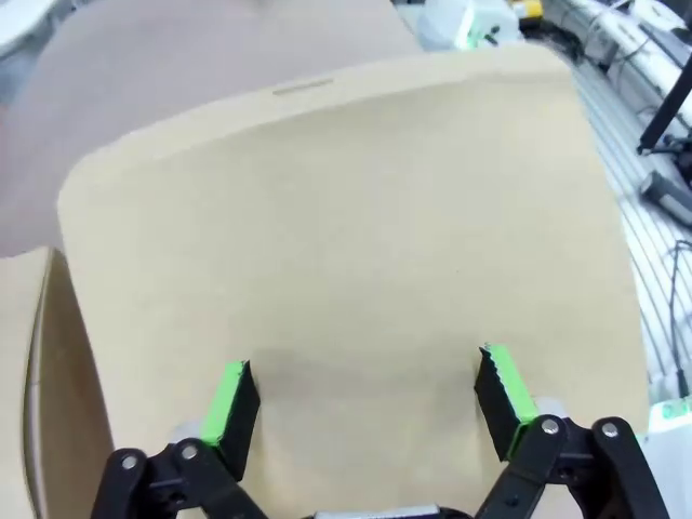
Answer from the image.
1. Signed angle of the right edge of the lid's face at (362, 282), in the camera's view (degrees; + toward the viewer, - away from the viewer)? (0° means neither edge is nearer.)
-3
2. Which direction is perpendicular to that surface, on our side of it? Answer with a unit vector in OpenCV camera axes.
x=0.00, y=-0.01, z=-1.00
